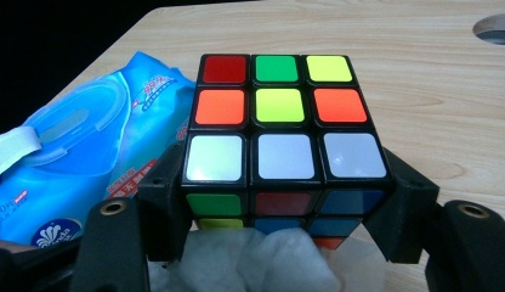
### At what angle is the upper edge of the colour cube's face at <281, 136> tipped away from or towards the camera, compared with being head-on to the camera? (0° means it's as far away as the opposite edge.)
away by 33°

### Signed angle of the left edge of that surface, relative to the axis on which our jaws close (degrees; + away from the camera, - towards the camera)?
1

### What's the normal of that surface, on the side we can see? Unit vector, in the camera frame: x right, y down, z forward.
x=0.01, y=-0.52, z=-0.86

